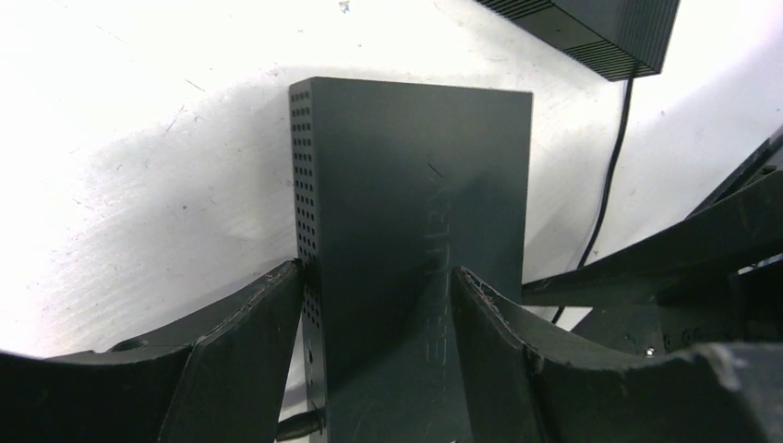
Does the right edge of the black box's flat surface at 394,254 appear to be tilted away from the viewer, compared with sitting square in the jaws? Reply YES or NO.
YES
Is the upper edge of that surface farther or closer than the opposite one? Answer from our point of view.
Closer
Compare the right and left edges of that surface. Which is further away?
The right edge
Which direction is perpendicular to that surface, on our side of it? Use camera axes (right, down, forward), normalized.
[0.49, 0.16, -0.86]
